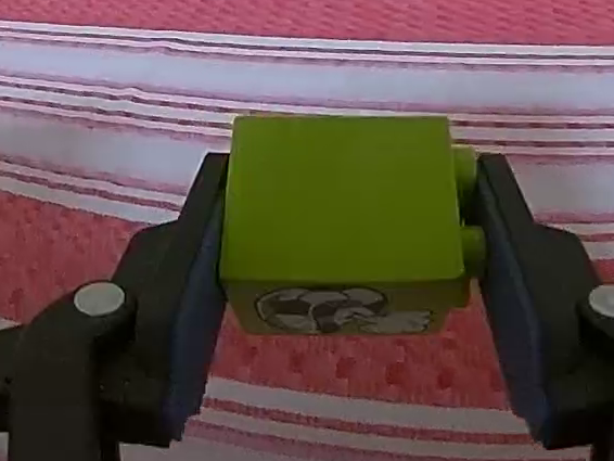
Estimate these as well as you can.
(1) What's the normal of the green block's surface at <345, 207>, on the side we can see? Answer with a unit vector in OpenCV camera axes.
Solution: (-0.05, -0.36, -0.93)
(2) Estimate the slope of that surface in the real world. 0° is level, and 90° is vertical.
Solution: 20°
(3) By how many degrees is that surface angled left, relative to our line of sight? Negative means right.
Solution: 0
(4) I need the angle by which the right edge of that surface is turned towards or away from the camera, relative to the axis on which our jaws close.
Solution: 0°
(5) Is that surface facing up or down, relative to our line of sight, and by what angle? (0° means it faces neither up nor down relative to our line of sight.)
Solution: up by 23°
